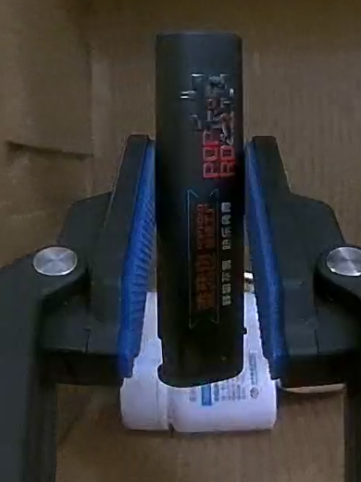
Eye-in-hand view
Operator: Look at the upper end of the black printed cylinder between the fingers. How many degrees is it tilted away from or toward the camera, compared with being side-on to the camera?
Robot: 9 degrees toward
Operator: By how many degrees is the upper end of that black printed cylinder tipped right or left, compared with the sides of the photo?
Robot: 1 degree right
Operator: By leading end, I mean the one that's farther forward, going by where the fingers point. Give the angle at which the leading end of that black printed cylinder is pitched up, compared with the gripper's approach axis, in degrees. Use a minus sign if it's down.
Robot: 62
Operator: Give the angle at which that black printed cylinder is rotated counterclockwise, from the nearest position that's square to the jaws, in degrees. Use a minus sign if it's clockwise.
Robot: 0
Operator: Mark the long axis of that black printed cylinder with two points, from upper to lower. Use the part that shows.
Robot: (x=201, y=30) and (x=197, y=388)
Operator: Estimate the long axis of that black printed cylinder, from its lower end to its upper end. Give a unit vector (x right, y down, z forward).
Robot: [0.01, -0.98, -0.19]
